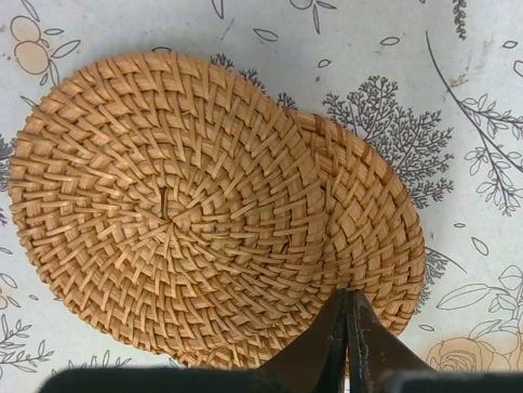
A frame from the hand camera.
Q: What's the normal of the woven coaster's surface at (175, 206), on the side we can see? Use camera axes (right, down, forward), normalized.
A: x=-0.17, y=0.18, z=-0.97
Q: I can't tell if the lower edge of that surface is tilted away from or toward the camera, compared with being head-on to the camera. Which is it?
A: Away.
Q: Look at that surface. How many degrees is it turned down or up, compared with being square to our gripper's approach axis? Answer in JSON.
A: {"direction": "up", "degrees": 33}
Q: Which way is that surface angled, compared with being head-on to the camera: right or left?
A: Left.
